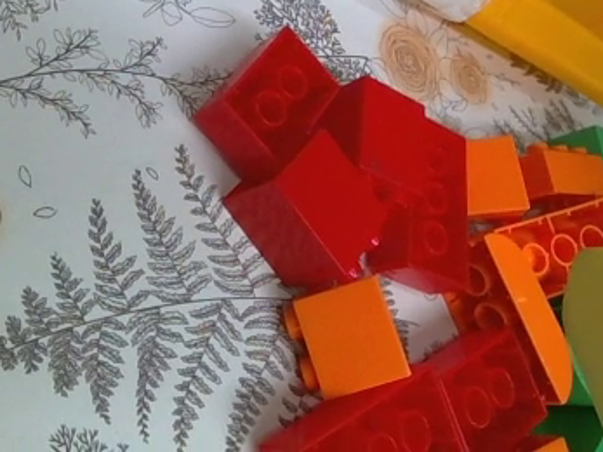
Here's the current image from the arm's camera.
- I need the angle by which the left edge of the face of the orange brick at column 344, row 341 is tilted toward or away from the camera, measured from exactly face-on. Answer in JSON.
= {"direction": "away", "degrees": 1}
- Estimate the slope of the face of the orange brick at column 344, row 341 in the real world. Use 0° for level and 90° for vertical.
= 45°.
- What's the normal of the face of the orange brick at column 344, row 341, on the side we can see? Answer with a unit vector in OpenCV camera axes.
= (-0.08, 0.02, -1.00)
